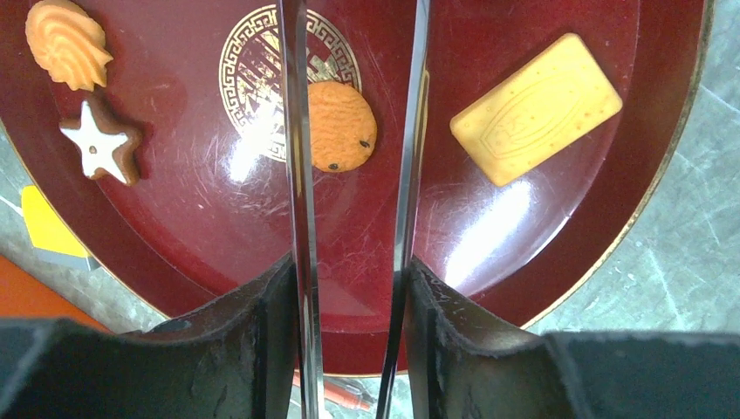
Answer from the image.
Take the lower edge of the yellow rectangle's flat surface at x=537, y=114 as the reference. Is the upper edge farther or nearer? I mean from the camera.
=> Nearer
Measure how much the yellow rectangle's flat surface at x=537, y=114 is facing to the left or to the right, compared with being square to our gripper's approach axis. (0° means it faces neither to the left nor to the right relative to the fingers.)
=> 14 degrees to the left
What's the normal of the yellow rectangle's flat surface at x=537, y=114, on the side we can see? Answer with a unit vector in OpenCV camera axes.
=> x=-0.22, y=0.39, z=-0.89
